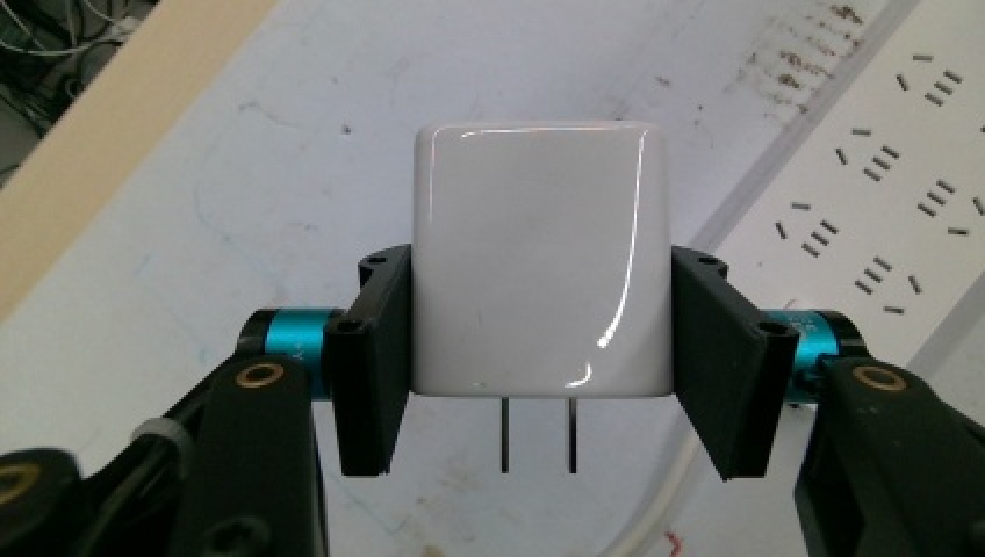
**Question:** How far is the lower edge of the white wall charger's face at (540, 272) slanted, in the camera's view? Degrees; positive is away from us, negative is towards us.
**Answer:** -3

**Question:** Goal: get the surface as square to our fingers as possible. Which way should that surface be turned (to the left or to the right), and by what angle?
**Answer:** Turn it right by 4°

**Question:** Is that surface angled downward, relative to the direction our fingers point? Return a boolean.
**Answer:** False

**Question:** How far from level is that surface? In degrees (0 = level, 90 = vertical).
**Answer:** 7°

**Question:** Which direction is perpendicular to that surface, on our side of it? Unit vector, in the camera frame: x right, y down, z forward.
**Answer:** [-0.06, -0.04, -1.00]

